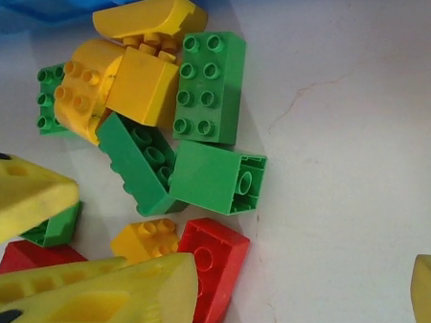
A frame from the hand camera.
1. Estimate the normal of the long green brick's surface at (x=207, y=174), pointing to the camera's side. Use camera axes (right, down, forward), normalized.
x=-0.53, y=-0.04, z=-0.85
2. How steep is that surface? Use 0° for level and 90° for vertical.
0 deg
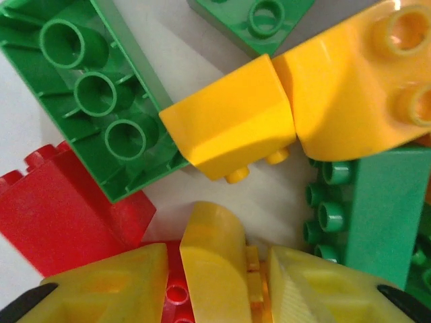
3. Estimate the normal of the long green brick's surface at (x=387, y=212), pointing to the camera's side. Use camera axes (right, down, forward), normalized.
x=-0.07, y=0.30, z=-0.95
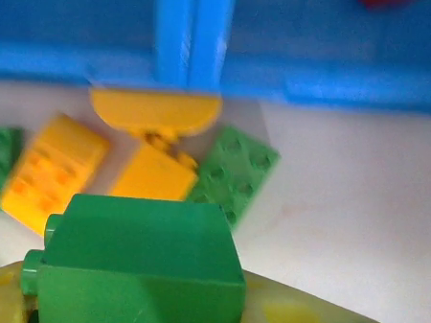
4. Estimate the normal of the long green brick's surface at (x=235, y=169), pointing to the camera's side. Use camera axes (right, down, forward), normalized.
x=0.12, y=0.07, z=-0.99
